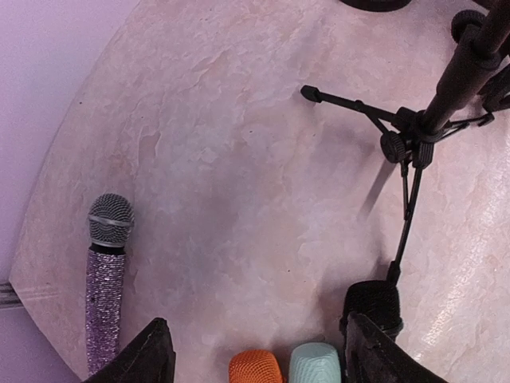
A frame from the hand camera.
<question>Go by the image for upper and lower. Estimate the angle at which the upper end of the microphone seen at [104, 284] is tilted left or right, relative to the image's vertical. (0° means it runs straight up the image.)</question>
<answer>4° right</answer>
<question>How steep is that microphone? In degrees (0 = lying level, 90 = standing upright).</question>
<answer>4°</answer>
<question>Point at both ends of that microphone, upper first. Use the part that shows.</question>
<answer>[115, 194] and [103, 375]</answer>
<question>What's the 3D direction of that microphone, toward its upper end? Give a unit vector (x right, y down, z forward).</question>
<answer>[0.17, -0.98, 0.05]</answer>
